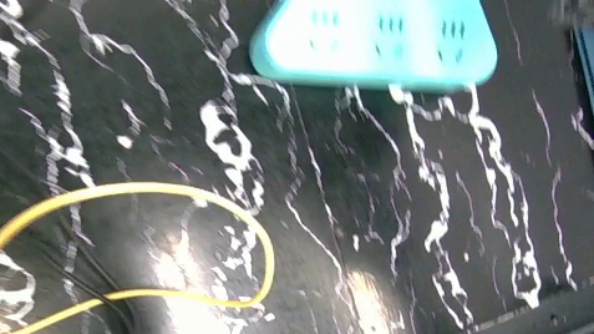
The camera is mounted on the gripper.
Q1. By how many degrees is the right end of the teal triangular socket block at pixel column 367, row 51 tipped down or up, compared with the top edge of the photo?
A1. 2 degrees down

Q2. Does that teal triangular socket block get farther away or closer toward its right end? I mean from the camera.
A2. farther away

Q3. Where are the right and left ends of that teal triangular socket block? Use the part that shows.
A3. column 498, row 56 and column 250, row 47

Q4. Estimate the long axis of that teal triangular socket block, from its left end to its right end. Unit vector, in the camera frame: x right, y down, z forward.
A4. (0.93, 0.01, 0.37)

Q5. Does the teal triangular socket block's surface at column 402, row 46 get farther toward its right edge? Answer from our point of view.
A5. yes

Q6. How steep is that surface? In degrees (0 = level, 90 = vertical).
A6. 11 degrees

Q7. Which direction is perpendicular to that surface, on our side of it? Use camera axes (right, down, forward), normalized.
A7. (0.38, 0.02, -0.92)

